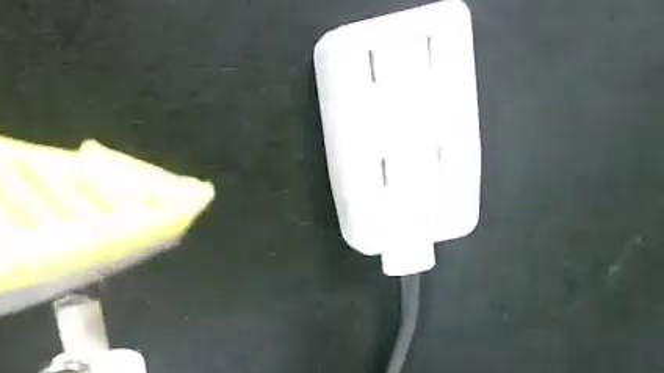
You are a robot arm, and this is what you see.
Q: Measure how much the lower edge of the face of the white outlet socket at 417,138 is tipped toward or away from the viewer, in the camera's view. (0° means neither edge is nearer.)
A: Away from the viewer by 4°.
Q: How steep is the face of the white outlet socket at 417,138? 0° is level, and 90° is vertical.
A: 4°.
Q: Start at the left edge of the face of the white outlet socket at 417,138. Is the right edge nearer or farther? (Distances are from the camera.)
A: Farther.
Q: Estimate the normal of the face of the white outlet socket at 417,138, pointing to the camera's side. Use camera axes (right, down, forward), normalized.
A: [0.17, 0.12, -0.98]
